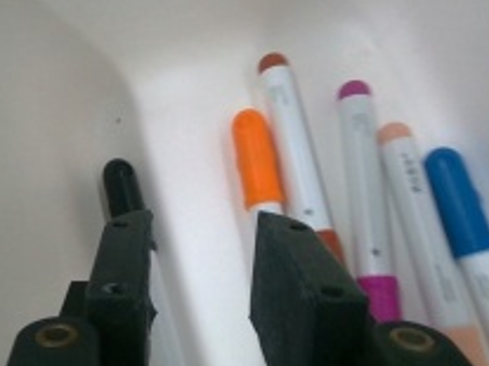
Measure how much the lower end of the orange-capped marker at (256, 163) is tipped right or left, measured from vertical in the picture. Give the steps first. Ends: lower (268, 216); upper (245, 109)
Result: 12 deg right.
